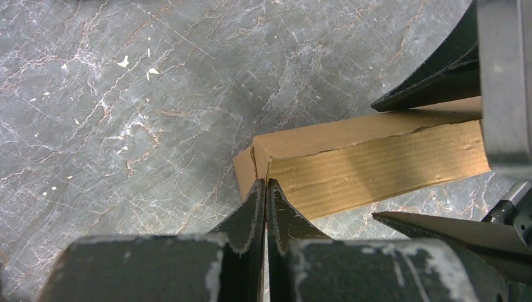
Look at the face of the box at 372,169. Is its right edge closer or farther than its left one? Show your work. Normal (right, down, forward): [0.21, 0.09, -0.97]
Result: farther
